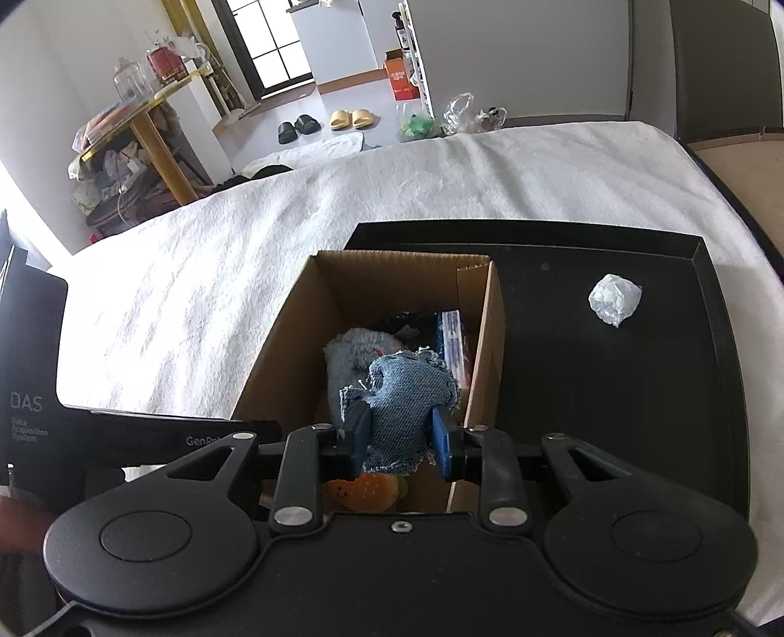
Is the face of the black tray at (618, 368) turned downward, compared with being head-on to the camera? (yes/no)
no
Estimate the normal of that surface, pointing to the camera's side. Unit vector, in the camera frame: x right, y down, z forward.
x=-0.25, y=-0.58, z=-0.77
